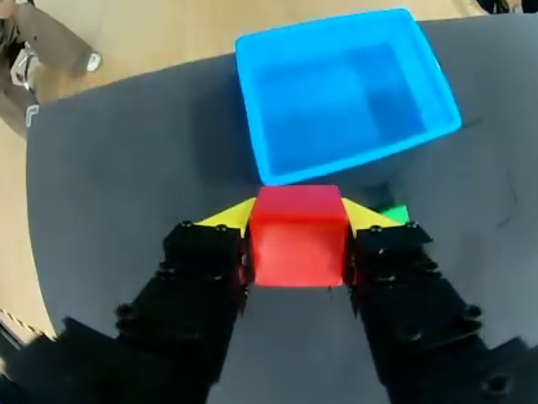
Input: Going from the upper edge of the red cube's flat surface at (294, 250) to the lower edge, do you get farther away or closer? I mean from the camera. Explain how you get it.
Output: Normal (right, down, forward): (-0.11, 0.32, -0.94)
Result: farther away
